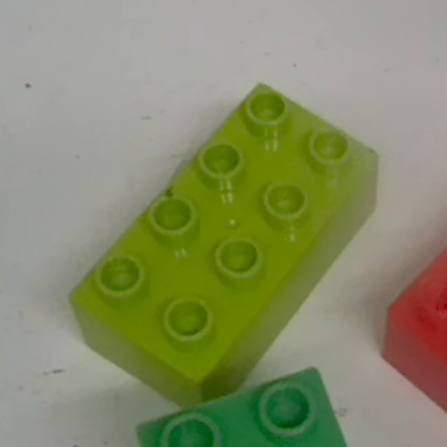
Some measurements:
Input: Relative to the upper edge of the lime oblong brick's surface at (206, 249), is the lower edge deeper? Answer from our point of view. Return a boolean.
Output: False
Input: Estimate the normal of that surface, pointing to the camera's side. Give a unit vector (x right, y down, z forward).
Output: (-0.07, -0.58, -0.81)
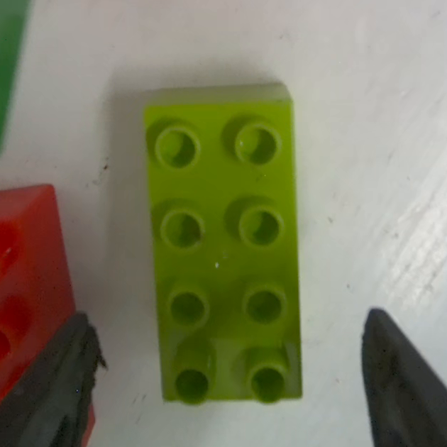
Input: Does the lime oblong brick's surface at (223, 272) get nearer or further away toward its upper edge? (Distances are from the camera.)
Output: Nearer
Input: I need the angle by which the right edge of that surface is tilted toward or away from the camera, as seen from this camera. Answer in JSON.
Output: {"direction": "toward", "degrees": 4}
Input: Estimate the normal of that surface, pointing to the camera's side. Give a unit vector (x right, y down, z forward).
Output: (-0.06, 0.43, -0.90)
